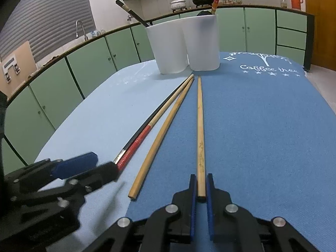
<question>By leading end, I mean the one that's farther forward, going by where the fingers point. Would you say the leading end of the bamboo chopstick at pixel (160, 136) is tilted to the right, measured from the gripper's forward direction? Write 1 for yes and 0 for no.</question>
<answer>1</answer>
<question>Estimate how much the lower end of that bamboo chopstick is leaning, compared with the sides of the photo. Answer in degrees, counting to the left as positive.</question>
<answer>27</answer>
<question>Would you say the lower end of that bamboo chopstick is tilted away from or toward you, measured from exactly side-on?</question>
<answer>toward</answer>
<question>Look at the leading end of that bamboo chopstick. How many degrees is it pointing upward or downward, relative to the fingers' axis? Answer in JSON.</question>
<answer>{"direction": "up", "degrees": 33}</answer>
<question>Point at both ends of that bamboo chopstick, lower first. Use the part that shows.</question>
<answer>(131, 198) and (194, 76)</answer>
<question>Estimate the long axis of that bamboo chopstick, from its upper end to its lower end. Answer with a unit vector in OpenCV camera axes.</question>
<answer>(-0.34, 0.66, -0.67)</answer>
